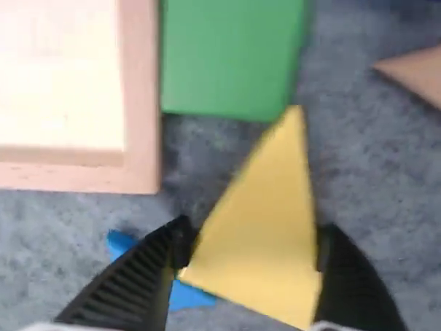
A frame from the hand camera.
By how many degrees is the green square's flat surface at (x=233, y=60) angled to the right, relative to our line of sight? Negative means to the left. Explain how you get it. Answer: Normal (right, down, forward): x=-0.05, y=0.40, z=-0.91
Result: -1
